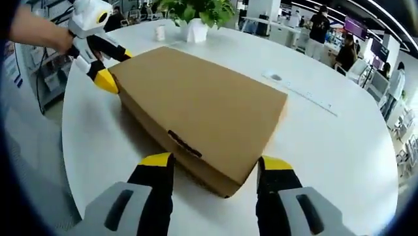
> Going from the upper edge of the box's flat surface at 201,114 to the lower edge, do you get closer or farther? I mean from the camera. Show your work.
Normal (right, down, forward): [0.04, -0.67, -0.74]
Result: Closer.
